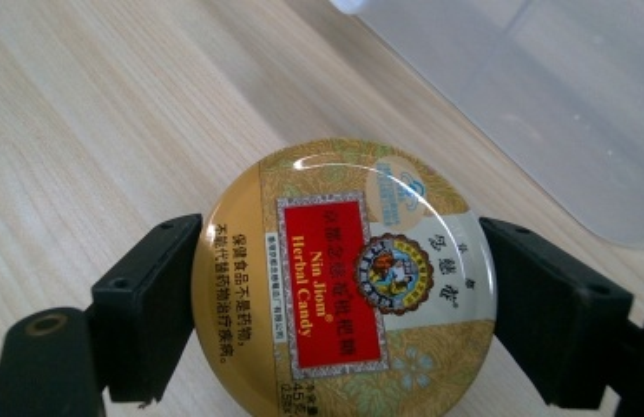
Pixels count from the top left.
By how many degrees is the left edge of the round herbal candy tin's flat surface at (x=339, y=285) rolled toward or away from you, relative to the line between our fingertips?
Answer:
away from me by 1°
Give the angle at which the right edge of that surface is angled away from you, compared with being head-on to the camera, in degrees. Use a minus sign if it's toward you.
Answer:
5
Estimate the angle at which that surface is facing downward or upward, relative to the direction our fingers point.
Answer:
upward by 29°
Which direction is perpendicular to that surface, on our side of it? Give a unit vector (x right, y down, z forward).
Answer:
(0.05, -0.18, -0.98)
